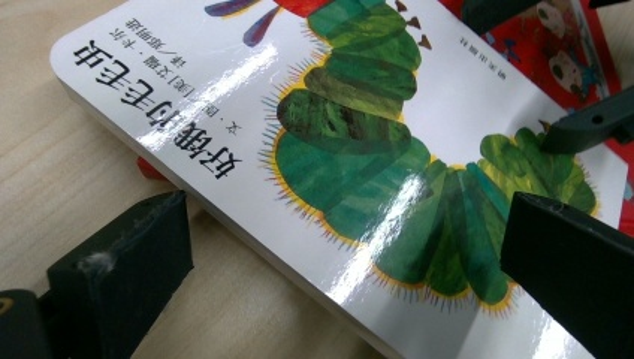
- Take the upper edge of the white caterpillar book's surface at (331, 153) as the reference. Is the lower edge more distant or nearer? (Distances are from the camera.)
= Nearer.
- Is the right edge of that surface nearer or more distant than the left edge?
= More distant.
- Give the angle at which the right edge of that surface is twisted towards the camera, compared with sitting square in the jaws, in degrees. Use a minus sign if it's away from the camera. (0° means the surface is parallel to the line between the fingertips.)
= -16
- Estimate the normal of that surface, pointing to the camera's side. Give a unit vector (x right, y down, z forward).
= (0.28, -0.34, -0.90)
